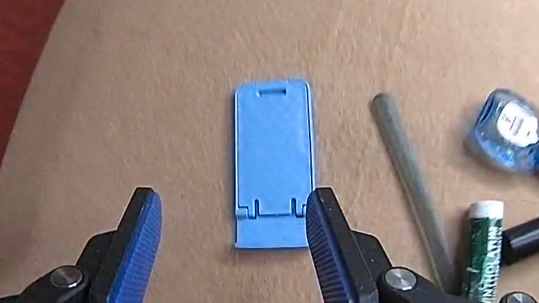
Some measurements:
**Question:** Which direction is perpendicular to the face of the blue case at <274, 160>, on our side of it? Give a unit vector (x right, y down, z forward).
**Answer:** x=-0.17, y=-0.19, z=-0.97

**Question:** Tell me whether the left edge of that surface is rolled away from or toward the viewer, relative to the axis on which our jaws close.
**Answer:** away

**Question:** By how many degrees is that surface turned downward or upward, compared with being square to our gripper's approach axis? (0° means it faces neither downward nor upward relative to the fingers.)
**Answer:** up by 34 degrees

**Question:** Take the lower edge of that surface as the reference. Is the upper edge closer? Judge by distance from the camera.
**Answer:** no

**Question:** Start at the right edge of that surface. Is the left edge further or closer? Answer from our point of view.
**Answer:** further

